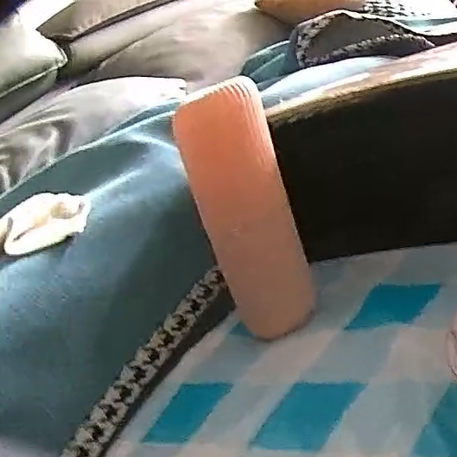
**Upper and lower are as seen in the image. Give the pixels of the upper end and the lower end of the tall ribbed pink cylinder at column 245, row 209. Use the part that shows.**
column 211, row 85 and column 288, row 334

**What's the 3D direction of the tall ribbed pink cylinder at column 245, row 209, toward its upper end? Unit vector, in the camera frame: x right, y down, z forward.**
[-0.37, -0.89, -0.25]

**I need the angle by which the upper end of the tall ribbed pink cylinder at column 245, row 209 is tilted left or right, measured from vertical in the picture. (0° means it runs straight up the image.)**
17 degrees left

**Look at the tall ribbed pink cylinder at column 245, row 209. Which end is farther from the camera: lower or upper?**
The lower end

